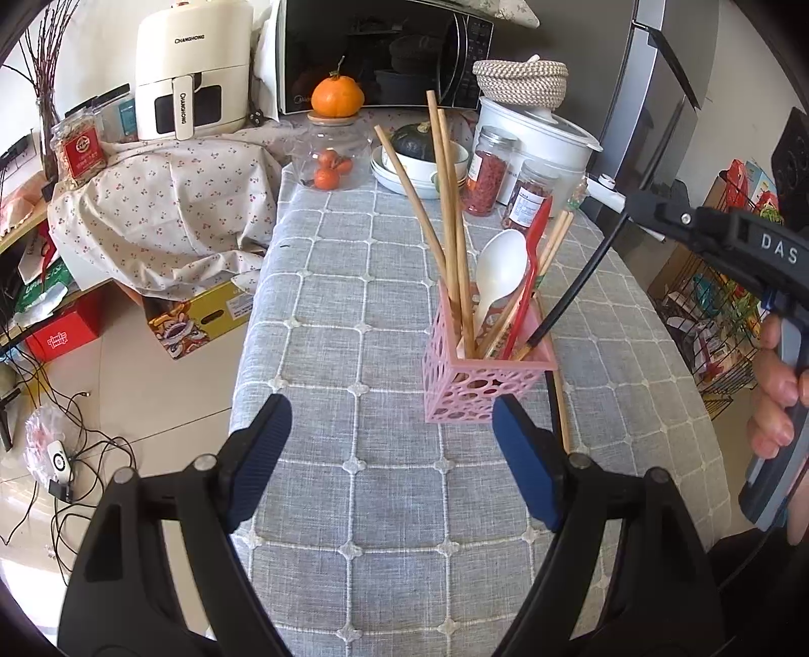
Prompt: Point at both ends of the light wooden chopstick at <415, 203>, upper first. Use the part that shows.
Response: <377, 125> and <451, 283>

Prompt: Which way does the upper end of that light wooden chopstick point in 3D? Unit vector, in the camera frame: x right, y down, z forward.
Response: x=-0.41, y=-0.78, z=-0.48

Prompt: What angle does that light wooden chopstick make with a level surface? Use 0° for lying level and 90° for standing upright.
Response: 53 degrees

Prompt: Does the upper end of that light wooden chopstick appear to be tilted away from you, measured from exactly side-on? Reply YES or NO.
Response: NO

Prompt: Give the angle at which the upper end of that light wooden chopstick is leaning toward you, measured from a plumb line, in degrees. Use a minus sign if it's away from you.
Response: -17

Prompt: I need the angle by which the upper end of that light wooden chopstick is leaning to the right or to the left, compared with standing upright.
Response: left by 35 degrees

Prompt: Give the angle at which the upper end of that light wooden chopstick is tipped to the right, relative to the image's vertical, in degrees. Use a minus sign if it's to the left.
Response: -25

